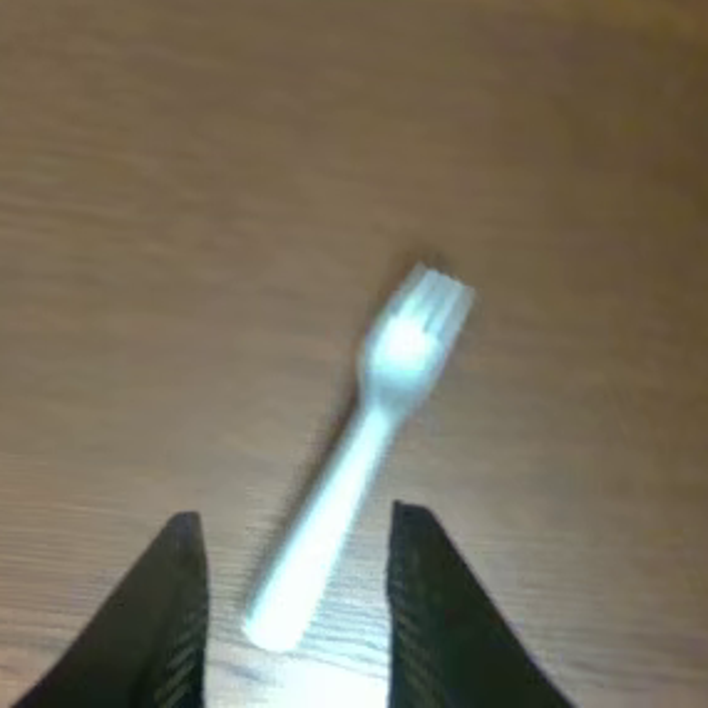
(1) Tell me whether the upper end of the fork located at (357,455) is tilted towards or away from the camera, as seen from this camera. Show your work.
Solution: Ends: upper (445,276); lower (261,648)
Axis, lower to upper (right, down, forward): x=0.44, y=-0.89, z=-0.09
Result: towards
